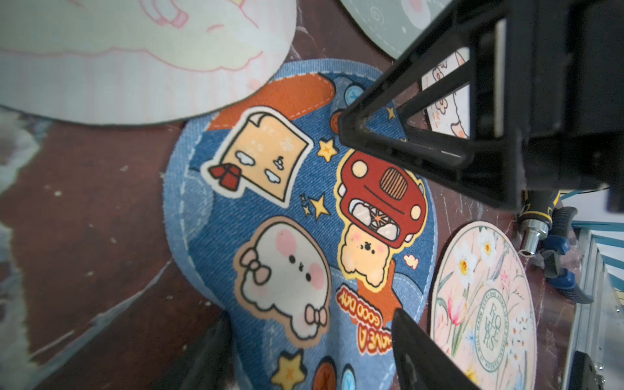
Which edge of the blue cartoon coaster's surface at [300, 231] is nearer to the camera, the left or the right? left
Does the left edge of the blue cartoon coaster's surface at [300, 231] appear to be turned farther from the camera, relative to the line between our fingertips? no
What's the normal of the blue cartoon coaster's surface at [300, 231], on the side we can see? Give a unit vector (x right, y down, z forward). [0.47, -0.18, -0.86]
